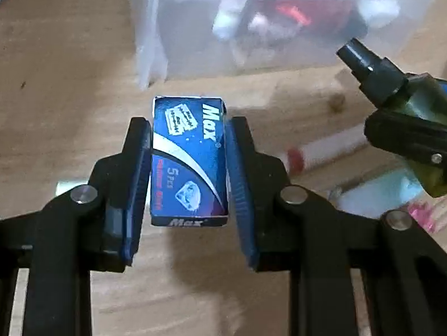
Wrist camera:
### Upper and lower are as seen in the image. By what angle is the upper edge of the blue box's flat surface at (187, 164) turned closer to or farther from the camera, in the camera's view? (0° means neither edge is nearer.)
17 degrees farther from the camera

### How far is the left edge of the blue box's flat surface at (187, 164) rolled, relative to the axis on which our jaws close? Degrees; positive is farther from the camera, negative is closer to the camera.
-1

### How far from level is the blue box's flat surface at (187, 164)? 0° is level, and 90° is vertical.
13 degrees

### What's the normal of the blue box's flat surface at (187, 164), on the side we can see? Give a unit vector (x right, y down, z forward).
x=0.12, y=-0.29, z=-0.95

